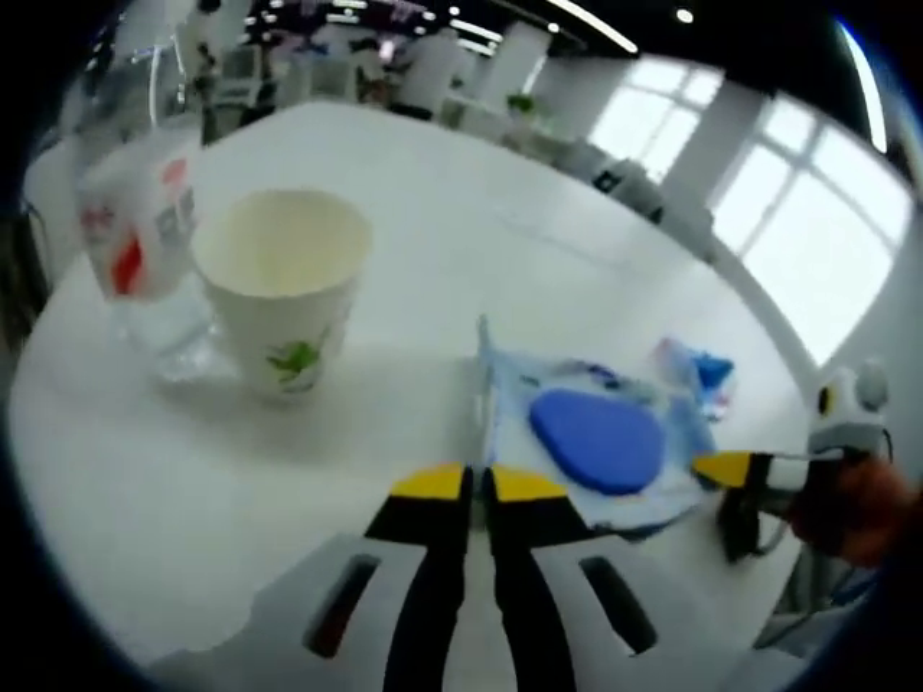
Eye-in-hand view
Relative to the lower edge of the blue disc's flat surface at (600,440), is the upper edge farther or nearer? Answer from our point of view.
Farther.
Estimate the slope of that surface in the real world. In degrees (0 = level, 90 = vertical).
4°.
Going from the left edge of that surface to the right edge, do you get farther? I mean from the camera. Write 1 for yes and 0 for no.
1
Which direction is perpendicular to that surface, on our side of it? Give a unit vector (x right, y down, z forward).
x=0.30, y=-0.65, z=-0.70
